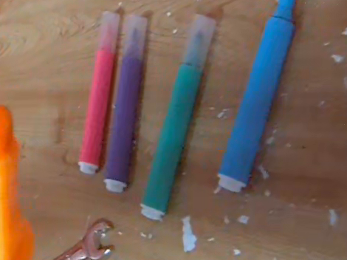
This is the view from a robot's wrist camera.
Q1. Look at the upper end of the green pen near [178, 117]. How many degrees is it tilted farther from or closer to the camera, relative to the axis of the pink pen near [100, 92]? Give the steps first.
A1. Ends: upper [205, 16]; lower [151, 219]
Axis, lower to upper (right, down, forward): (0.28, -0.95, 0.17)
Other ends: upper [111, 11]; lower [88, 174]
Other axis, lower to upper: (0.11, -0.94, 0.32)
Result: Closer by 9°.

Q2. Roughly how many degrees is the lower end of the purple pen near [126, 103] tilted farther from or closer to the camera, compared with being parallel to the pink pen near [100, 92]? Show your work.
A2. Ends: lower [115, 192]; upper [137, 15]
Axis, upper to lower (right, down, forward): (-0.11, 0.95, -0.30)
Other ends: lower [88, 174]; upper [111, 11]
Other axis, upper to lower: (-0.11, 0.94, -0.32)
Result: Farther by 1°.

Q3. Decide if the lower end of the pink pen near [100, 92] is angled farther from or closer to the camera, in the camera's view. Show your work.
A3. Ends: lower [88, 174]; upper [111, 11]
Axis, upper to lower (right, down, forward): (-0.11, 0.94, -0.32)
Result: Closer.

